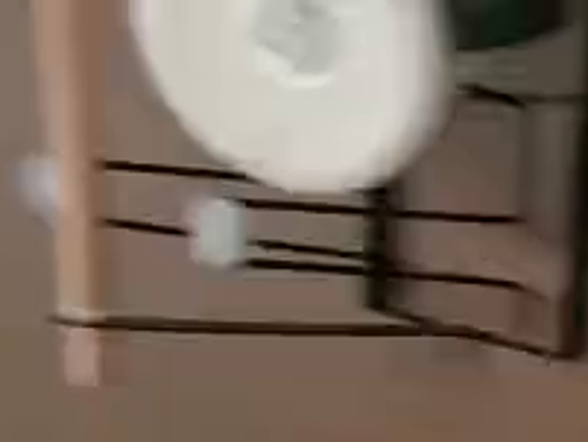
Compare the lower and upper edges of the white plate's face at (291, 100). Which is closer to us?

Upper

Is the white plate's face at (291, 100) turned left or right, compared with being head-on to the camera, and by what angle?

Left by 20°

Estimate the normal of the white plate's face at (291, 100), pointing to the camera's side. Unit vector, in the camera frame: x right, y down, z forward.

(-0.34, 0.30, -0.89)

